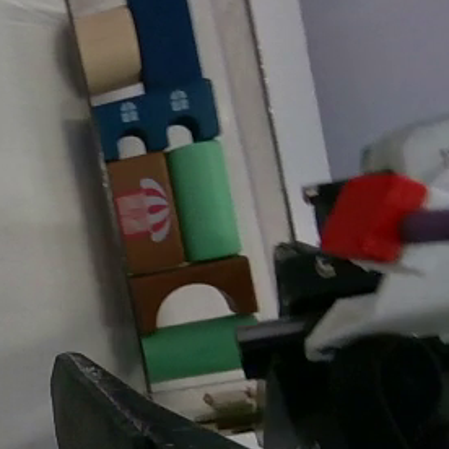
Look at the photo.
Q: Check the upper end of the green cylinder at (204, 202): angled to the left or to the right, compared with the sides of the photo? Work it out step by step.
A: Ends: upper (193, 144); lower (214, 259)
Result: Left
